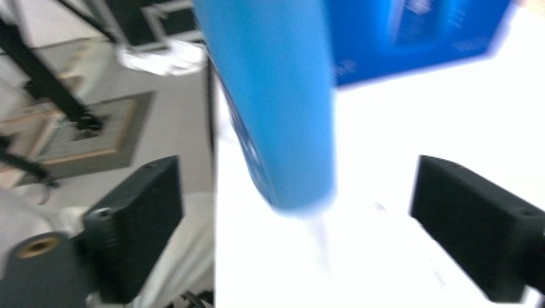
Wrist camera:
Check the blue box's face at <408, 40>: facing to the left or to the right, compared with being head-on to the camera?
Right
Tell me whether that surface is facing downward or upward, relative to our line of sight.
Down
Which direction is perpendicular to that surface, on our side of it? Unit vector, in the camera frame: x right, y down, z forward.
[0.10, 0.75, -0.65]
